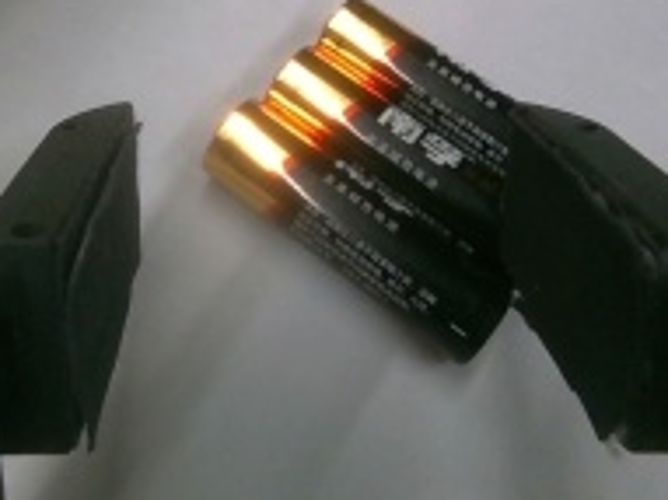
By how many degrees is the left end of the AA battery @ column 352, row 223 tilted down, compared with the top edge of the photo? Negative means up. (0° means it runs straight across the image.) -37
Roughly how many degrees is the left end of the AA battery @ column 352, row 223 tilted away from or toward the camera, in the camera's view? Away by 1 deg.
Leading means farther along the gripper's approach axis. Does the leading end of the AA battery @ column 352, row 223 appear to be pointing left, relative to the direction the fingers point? Yes.
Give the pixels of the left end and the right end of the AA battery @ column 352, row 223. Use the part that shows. column 222, row 124 and column 493, row 329
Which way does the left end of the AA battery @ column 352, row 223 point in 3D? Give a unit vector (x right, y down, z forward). x=-0.80, y=-0.61, z=0.02
